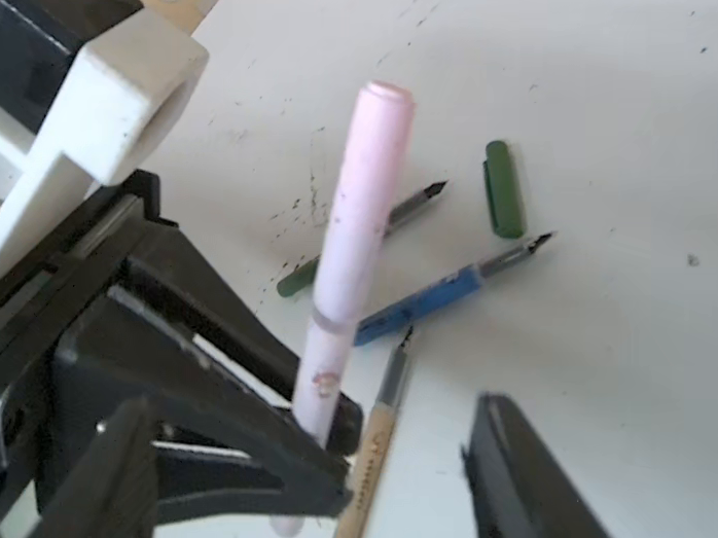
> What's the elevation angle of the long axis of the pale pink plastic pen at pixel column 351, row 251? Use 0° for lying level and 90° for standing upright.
44 degrees
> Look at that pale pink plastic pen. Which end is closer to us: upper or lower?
The upper end
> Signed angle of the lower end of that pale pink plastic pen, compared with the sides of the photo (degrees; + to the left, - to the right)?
13
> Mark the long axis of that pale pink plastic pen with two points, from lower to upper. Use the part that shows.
column 308, row 438 and column 389, row 84
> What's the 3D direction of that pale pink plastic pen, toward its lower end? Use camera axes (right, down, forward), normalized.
x=-0.21, y=0.76, z=0.61
